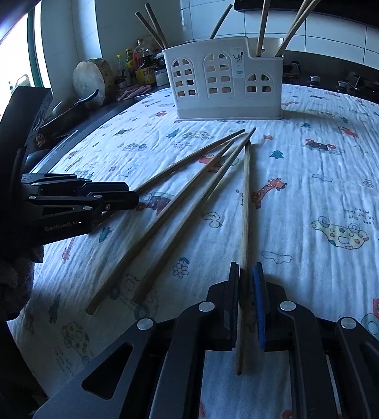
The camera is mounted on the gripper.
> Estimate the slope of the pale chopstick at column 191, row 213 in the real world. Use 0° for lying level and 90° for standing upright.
2 degrees.
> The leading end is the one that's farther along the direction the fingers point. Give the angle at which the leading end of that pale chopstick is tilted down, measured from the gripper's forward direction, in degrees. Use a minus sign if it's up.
-38
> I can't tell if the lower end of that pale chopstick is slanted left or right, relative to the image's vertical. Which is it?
Left.
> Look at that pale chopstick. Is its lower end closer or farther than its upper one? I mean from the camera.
Closer.
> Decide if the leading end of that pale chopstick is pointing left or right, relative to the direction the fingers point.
Right.
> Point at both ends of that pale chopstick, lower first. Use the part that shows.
column 135, row 302 and column 256, row 128
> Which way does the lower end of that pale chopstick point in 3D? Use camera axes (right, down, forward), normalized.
(-0.52, 0.72, -0.47)
